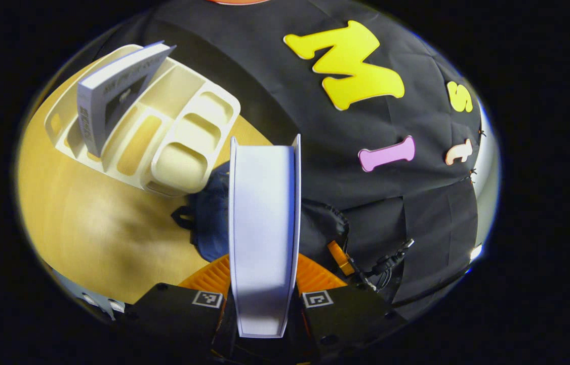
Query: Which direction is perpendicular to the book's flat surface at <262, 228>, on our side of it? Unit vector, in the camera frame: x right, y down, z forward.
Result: x=0.15, y=-0.12, z=-0.98
